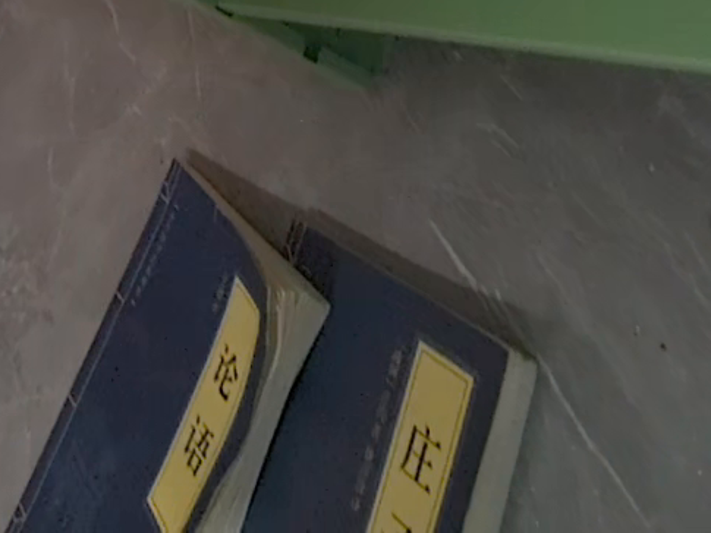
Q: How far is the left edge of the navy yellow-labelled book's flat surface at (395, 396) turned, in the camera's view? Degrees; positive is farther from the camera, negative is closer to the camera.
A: 41
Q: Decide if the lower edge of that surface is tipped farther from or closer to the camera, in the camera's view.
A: closer to the camera
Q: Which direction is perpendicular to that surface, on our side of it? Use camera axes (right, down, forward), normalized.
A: x=-0.67, y=-0.21, z=-0.72
